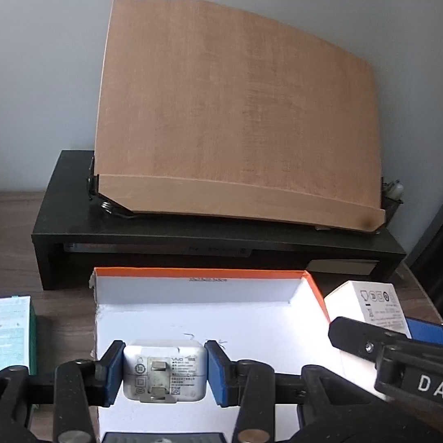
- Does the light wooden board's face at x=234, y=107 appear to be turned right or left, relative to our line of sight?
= Right
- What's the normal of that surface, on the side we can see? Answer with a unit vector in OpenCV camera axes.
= x=0.36, y=0.04, z=-0.93
